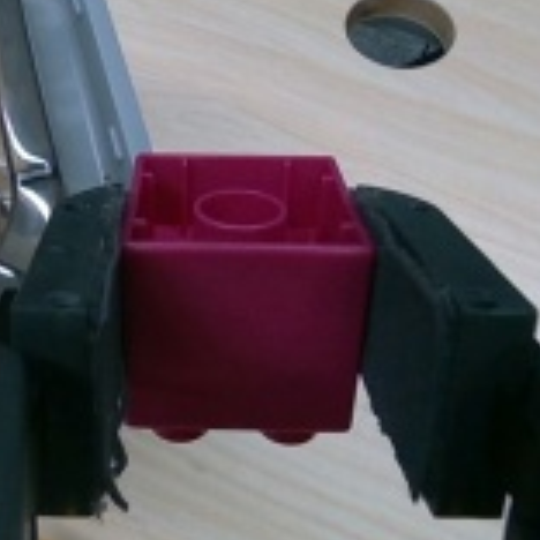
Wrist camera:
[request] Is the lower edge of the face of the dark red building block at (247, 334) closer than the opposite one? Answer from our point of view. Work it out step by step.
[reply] Normal (right, down, forward): x=0.07, y=0.44, z=-0.90
Result: No.
